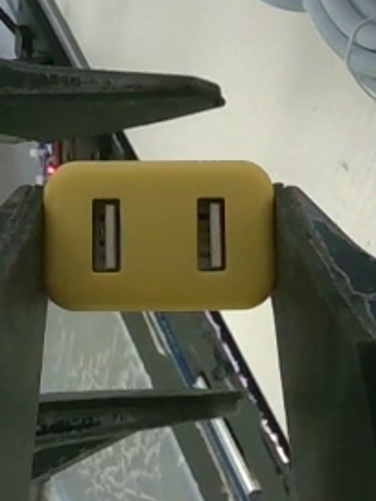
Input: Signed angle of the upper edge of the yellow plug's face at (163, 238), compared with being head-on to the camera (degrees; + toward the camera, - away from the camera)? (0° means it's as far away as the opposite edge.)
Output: 5
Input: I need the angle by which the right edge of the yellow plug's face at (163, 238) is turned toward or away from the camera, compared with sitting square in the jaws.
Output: 1° away from the camera
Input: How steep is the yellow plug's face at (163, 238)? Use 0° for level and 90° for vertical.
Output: 67°
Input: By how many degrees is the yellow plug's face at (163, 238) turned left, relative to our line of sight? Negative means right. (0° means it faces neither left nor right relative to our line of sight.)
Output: -1
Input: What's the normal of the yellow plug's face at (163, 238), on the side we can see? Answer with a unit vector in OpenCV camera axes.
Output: x=0.04, y=0.10, z=-0.99
